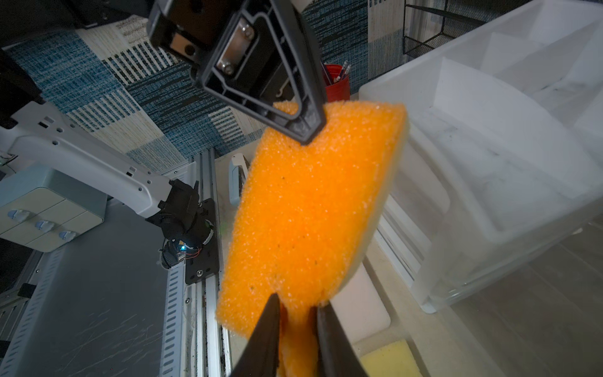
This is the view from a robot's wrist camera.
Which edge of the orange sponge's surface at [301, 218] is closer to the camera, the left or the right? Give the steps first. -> Normal (right, down, forward): x=-0.50, y=-0.22, z=-0.84
Result: the right edge
